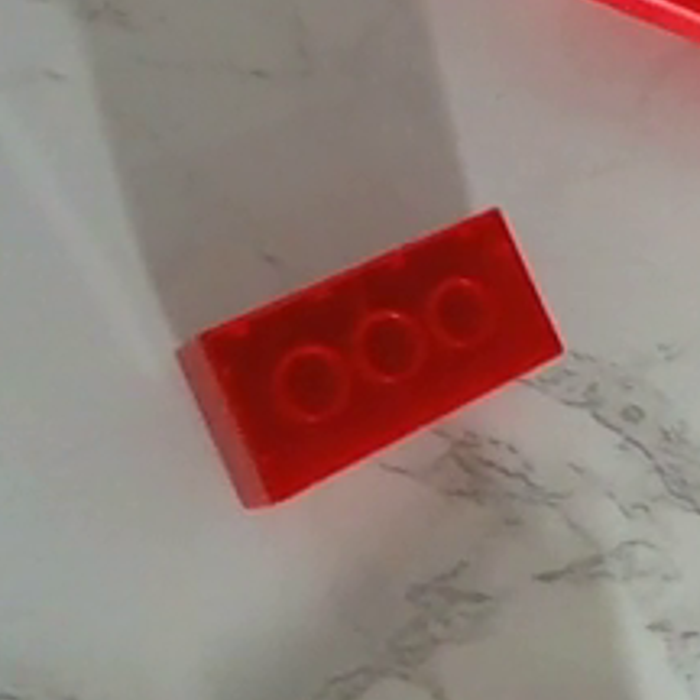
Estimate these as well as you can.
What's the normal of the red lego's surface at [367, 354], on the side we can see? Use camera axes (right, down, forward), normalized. [0.33, -0.15, -0.93]
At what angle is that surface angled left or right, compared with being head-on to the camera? 20° right.
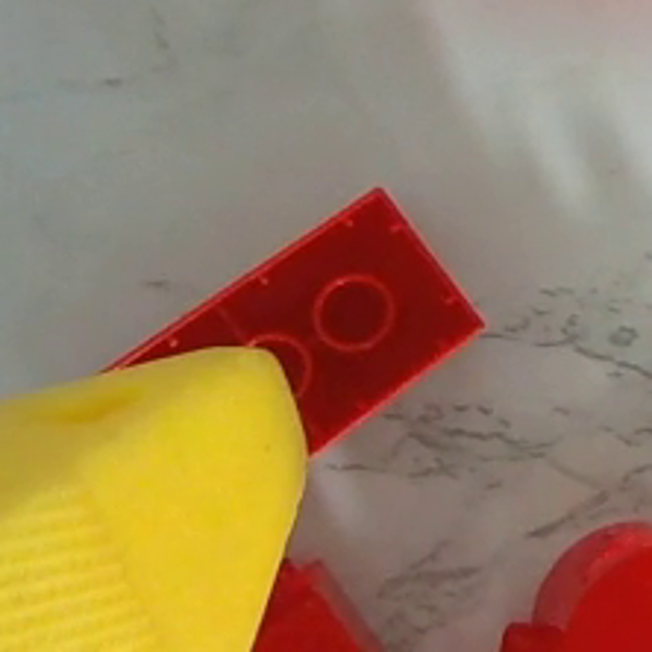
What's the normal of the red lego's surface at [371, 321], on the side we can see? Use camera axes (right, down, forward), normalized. [-0.06, 0.02, -1.00]
